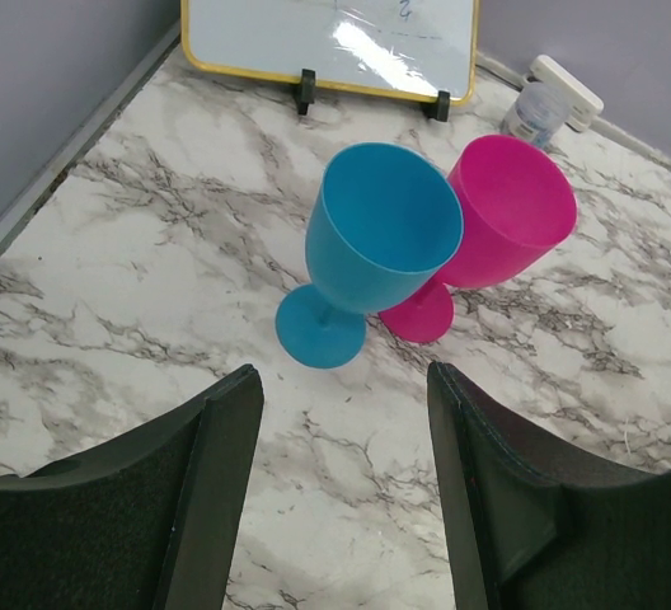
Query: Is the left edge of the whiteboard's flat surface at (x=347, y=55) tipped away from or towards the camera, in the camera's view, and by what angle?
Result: towards by 19°
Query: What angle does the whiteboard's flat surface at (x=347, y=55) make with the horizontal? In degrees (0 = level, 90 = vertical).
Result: 32°
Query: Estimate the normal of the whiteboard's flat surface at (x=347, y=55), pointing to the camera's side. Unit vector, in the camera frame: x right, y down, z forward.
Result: [0.28, 0.12, -0.95]
